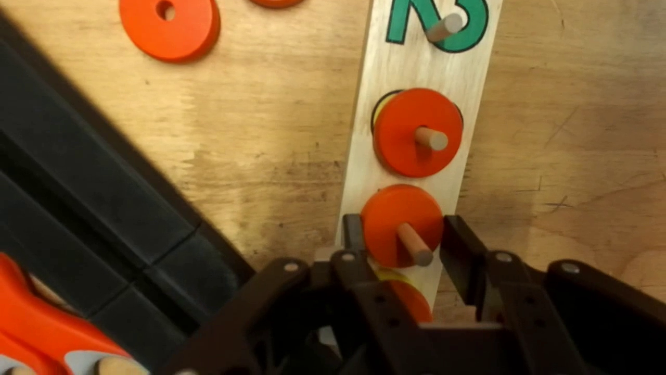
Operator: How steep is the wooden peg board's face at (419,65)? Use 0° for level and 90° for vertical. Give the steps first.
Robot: Normal (right, down, forward): (0.10, 0.21, -0.97)
Up: (0.09, 0.22, -0.97)
Result: 1 degree.
